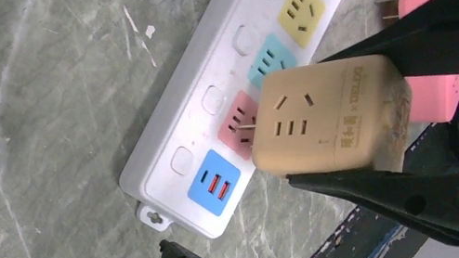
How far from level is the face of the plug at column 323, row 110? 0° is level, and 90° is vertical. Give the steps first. Normal (right, down, forward): x=-0.47, y=-0.28, z=-0.84
Up: x=0.72, y=0.06, z=-0.69
Result: 77°
